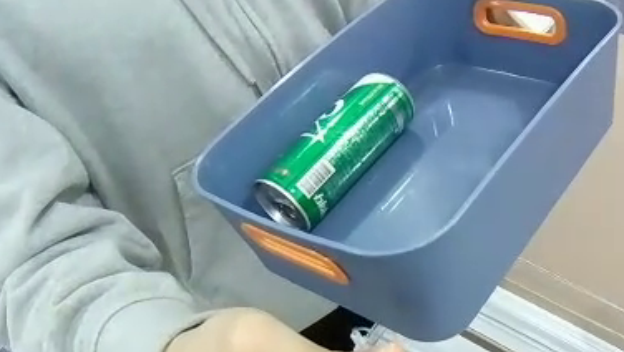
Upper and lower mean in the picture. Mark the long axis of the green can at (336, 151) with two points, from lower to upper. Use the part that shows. (274, 219) and (401, 84)
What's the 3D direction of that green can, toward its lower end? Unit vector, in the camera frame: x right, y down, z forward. x=-0.61, y=0.67, z=-0.42
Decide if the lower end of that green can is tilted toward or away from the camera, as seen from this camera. toward
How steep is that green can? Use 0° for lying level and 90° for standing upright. 2 degrees
